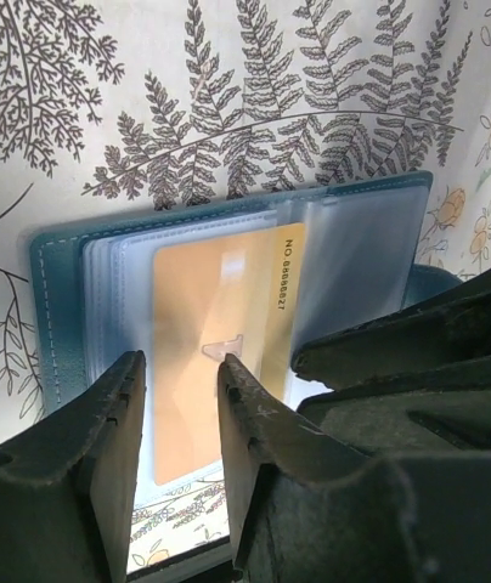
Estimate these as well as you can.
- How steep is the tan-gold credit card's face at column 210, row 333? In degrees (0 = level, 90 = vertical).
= 1°
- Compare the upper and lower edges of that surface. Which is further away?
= lower
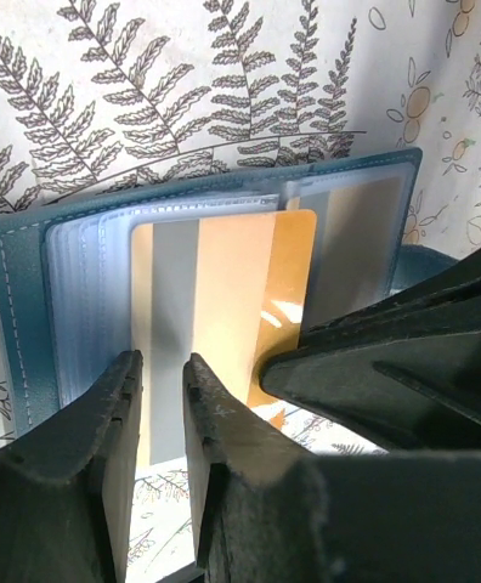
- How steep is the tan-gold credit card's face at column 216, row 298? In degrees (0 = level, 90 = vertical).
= 13°
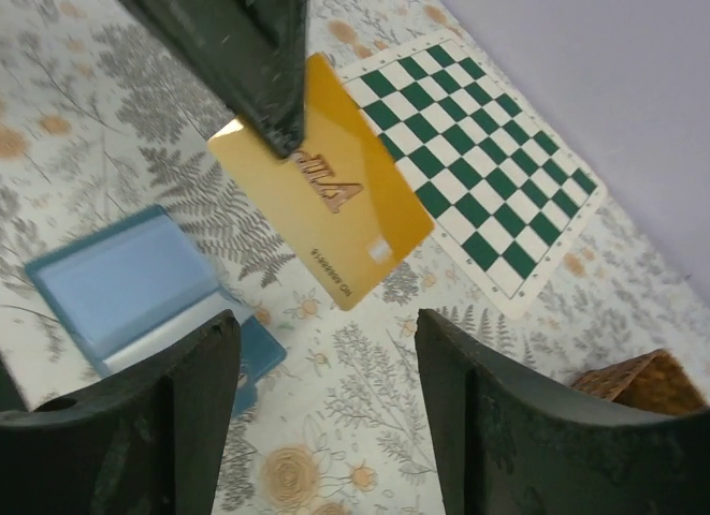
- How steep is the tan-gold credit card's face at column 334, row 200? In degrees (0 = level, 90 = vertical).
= 37°
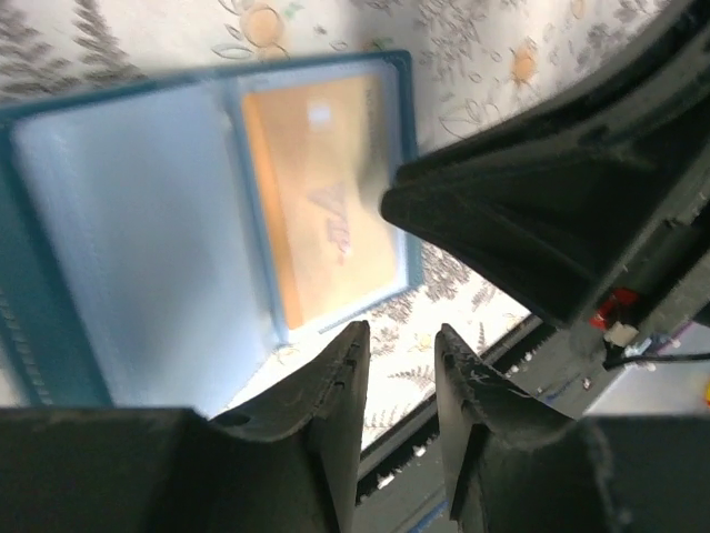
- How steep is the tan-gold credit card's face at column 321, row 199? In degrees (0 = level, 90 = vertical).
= 3°
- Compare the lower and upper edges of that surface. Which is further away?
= lower
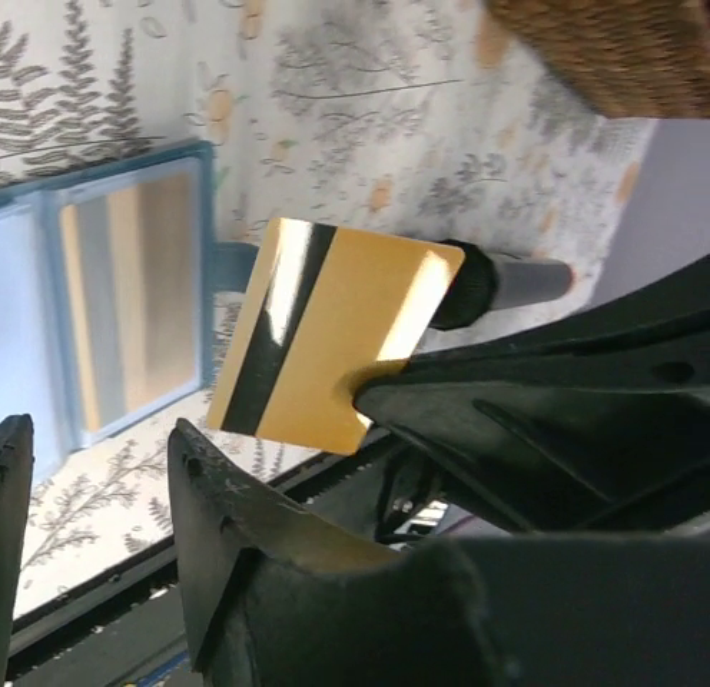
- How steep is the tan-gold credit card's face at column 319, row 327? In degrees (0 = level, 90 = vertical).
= 49°
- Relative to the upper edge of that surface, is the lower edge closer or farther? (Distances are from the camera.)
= farther
